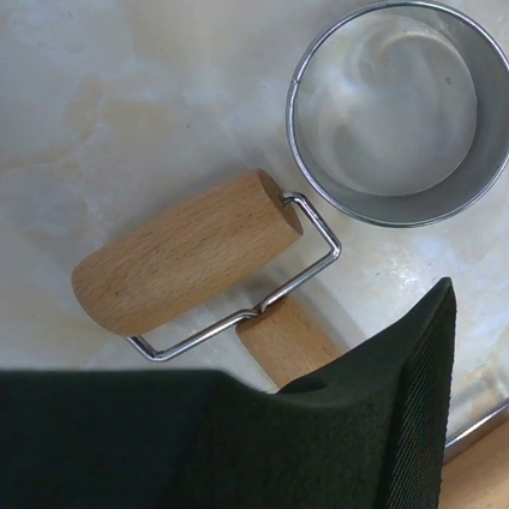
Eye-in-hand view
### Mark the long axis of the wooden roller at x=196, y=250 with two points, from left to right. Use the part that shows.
x=92, y=317 and x=284, y=194

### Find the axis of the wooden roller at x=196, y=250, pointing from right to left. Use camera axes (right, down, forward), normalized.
(-0.79, 0.57, 0.25)

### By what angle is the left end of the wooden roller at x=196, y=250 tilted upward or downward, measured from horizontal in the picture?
33° down

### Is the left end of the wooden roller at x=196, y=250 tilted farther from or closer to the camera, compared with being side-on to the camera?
Farther

